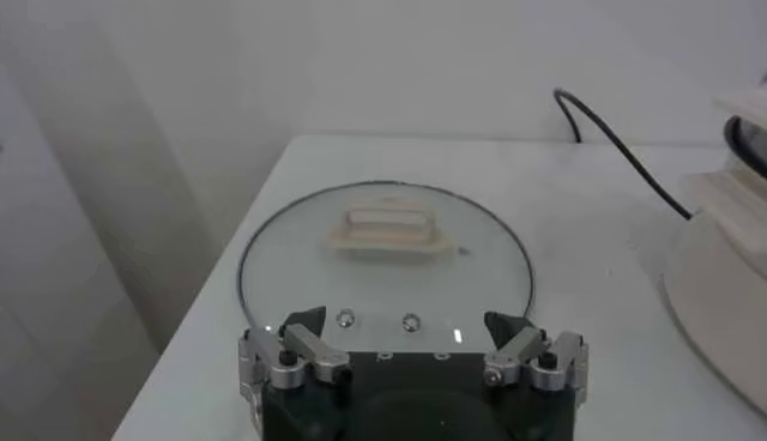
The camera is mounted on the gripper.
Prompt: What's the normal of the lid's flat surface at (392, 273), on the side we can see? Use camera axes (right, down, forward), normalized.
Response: x=0.03, y=-0.79, z=-0.61

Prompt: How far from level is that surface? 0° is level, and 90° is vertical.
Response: 1 degree

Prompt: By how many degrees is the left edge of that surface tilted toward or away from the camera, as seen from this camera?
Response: toward by 3 degrees

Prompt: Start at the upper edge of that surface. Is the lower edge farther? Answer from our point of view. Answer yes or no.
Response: no

